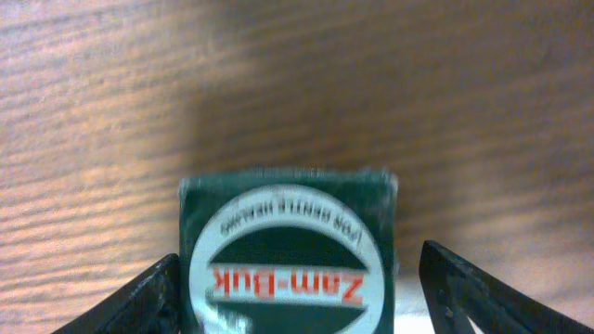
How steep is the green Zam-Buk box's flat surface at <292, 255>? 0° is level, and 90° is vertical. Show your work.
Normal (right, down, forward): (-0.08, -0.01, -1.00)
Up: (-0.09, 0.01, -1.00)
Result: 1°
